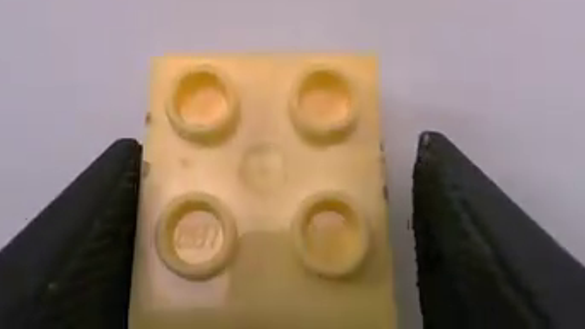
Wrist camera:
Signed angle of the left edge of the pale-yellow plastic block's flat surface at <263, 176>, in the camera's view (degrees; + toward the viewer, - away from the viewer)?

-4

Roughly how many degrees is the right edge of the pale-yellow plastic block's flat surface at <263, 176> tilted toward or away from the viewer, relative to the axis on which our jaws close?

2 degrees toward

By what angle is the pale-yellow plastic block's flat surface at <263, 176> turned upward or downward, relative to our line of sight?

5 degrees up

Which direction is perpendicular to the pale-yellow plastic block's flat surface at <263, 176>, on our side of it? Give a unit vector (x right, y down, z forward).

x=-0.03, y=-0.10, z=-0.99

